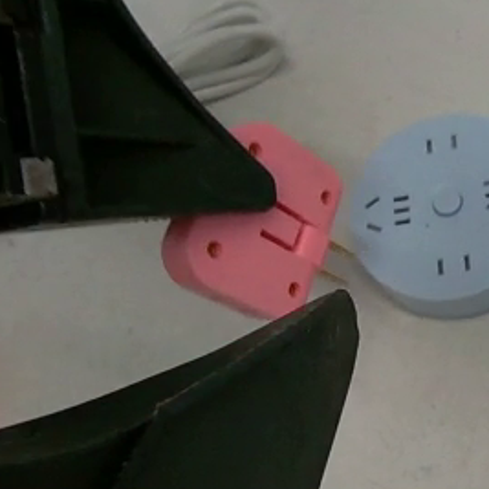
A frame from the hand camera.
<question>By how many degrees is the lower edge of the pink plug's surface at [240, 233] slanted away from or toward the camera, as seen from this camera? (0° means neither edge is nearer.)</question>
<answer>Toward the camera by 4°</answer>
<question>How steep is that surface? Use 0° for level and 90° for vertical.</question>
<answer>64°</answer>
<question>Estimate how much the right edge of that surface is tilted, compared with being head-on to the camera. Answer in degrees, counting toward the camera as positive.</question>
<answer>-34</answer>
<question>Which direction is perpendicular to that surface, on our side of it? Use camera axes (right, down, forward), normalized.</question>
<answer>(0.57, -0.05, -0.82)</answer>
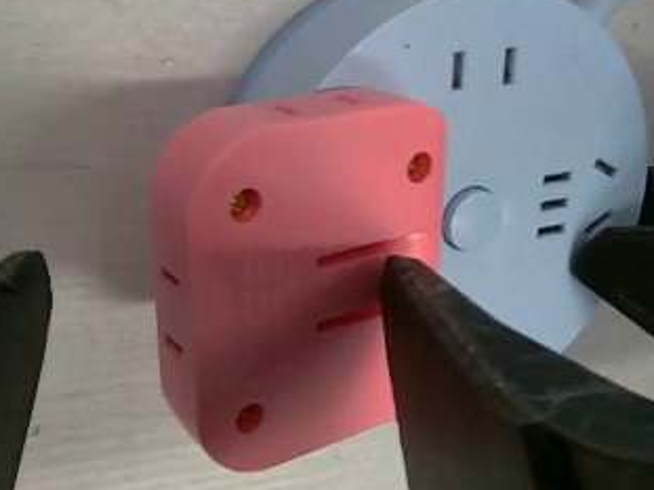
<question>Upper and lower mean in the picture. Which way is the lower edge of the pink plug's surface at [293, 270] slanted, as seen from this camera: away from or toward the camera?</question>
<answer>Away from the camera</answer>
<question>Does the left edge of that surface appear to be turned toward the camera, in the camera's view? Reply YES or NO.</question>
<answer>YES</answer>
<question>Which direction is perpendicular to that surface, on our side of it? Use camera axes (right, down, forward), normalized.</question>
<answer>(0.54, 0.35, -0.77)</answer>
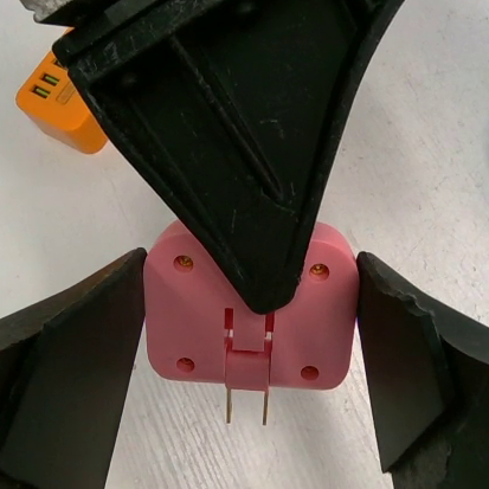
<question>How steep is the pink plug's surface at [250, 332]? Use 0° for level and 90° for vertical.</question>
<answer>37°</answer>
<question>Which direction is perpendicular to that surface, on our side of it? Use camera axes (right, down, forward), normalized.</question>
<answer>(-0.11, 0.38, -0.92)</answer>
